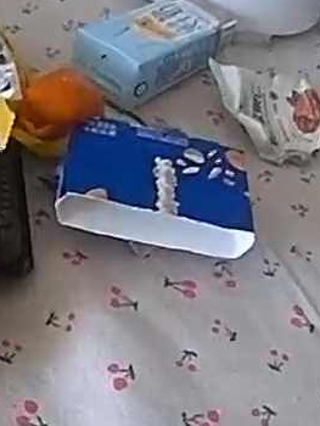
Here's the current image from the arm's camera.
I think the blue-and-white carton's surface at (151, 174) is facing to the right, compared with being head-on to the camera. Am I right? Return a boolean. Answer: true
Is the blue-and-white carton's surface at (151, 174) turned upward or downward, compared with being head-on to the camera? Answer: up
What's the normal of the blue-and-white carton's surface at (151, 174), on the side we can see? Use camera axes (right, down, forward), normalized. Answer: [0.29, -0.65, -0.70]
